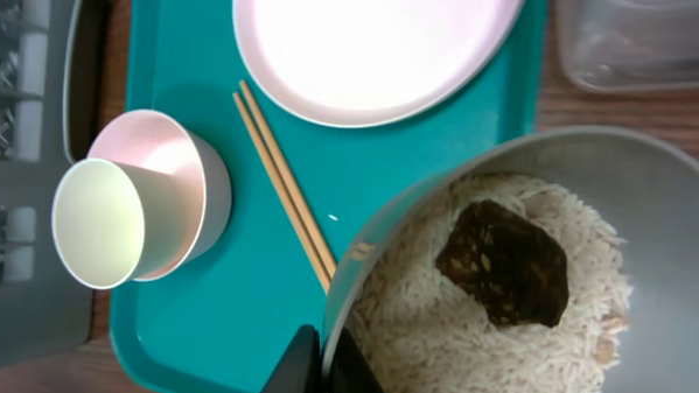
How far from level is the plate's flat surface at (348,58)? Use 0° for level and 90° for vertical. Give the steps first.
Normal (right, down, forward): (-0.28, -0.05, -0.96)
Up: (-0.28, 0.00, -0.96)
Result: 3 degrees
